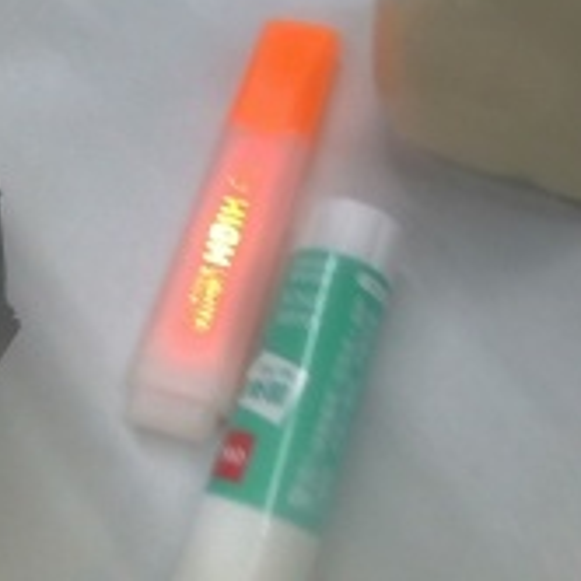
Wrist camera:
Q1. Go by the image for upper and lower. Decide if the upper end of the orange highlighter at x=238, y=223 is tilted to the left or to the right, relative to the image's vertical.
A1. To the right

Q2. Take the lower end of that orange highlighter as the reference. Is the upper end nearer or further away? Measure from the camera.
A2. Further away

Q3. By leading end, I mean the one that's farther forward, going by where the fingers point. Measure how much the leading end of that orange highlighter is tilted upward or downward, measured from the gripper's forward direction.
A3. Upward by 41°

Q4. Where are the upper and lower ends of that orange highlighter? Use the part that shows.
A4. x=309, y=21 and x=165, y=436

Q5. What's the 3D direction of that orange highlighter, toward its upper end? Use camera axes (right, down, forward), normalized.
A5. (0.27, -0.89, 0.36)

